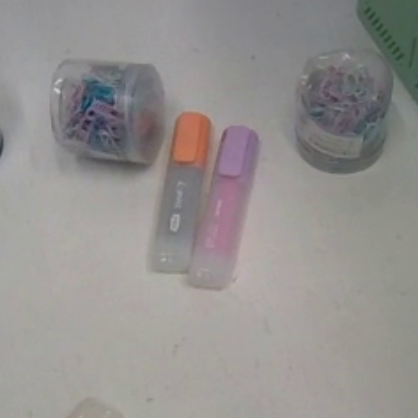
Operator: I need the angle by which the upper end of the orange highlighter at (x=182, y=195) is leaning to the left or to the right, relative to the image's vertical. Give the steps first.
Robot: Ends: upper (x=196, y=113); lower (x=168, y=273)
Result: right by 10 degrees
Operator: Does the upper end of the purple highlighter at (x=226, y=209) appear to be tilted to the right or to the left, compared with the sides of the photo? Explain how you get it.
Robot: Ends: upper (x=246, y=127); lower (x=207, y=288)
Result: right
